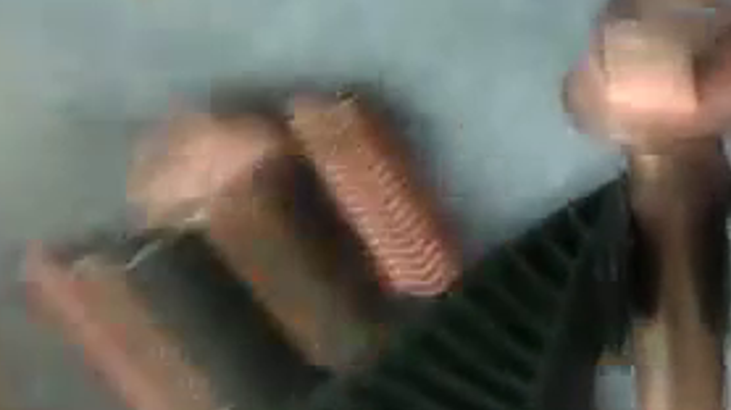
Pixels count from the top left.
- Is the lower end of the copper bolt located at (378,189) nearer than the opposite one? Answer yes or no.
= No.
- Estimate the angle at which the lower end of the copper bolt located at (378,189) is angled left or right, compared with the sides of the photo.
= 31° right.
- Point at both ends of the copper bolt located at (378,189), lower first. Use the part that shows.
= (440,293) and (314,85)
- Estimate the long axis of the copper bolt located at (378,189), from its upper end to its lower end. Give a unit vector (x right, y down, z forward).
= x=0.50, y=0.83, z=0.23
